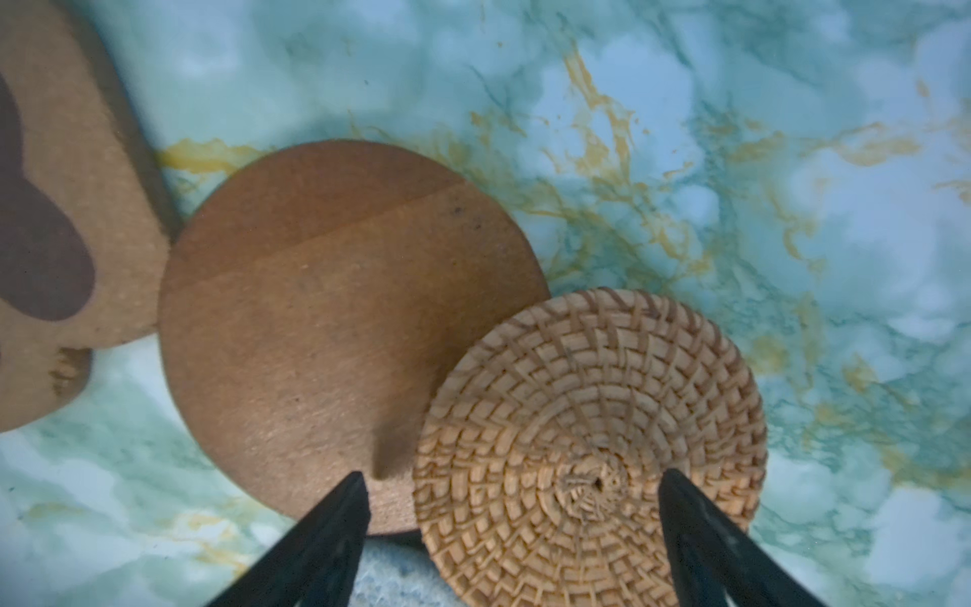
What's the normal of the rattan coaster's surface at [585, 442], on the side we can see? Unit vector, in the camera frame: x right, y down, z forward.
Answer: [0.03, 0.19, -0.98]
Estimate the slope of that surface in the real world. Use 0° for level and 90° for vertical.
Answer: 1°
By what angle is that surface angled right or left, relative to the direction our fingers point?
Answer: 5° right
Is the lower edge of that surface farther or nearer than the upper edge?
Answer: farther
